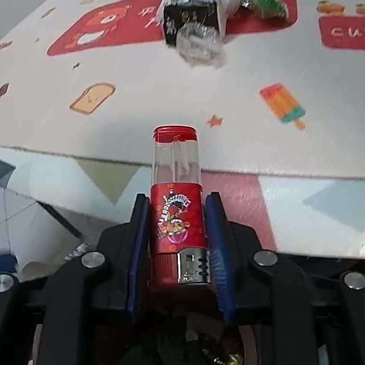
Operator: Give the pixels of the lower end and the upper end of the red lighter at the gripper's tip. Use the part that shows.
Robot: (180, 288) and (174, 125)
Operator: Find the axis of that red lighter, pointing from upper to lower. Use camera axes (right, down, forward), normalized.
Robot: (0.04, 0.86, -0.50)
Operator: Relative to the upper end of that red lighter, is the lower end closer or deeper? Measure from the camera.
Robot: closer
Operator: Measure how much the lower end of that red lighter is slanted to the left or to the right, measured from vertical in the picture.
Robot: 2 degrees to the right
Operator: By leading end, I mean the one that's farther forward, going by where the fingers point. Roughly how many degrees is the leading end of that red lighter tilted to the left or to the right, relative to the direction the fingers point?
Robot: 2 degrees to the left
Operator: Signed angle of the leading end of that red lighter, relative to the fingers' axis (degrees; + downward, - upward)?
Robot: -35
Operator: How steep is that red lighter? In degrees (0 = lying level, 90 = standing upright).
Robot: 6 degrees
